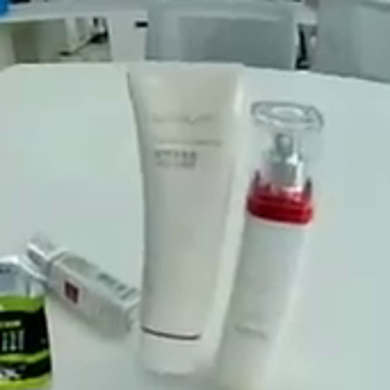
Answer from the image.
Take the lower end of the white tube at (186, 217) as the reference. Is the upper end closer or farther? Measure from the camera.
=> Closer
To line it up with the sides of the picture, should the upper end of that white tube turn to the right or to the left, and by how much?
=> Turn it 4 degrees left
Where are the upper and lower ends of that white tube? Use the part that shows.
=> (187, 62) and (163, 371)
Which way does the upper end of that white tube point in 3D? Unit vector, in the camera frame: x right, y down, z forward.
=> x=0.07, y=-0.93, z=-0.36
